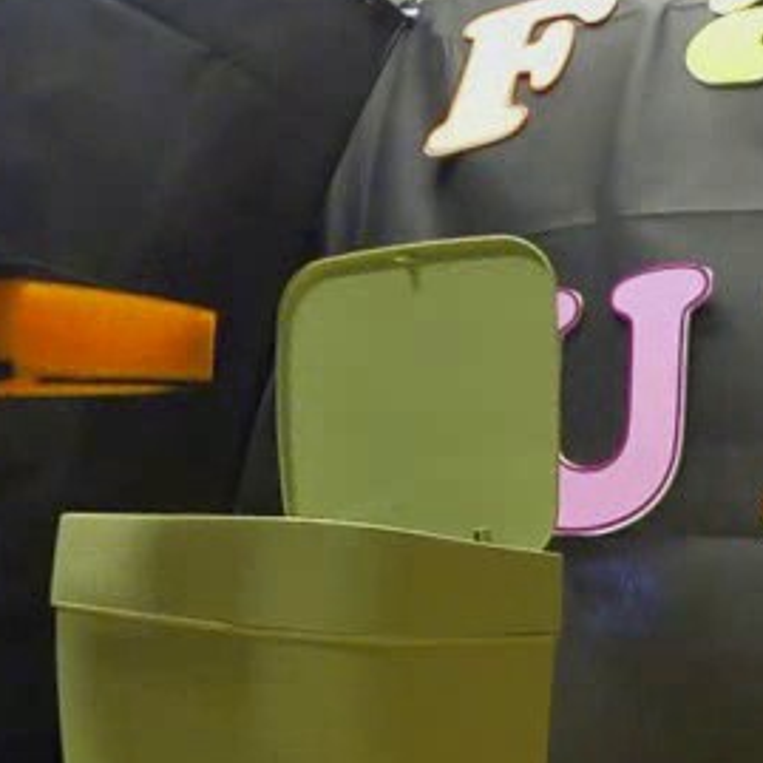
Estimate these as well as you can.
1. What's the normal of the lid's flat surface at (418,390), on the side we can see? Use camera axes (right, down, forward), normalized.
x=-0.52, y=-0.18, z=-0.83
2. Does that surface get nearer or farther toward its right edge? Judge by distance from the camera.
Nearer.
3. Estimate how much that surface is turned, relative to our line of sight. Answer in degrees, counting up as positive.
11
